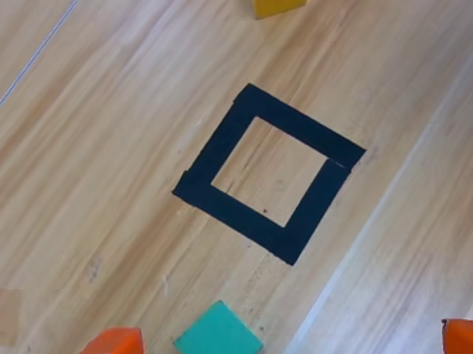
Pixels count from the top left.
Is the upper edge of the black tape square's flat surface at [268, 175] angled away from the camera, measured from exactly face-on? Yes
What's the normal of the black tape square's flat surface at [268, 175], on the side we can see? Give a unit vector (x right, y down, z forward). [-0.09, -0.40, -0.91]
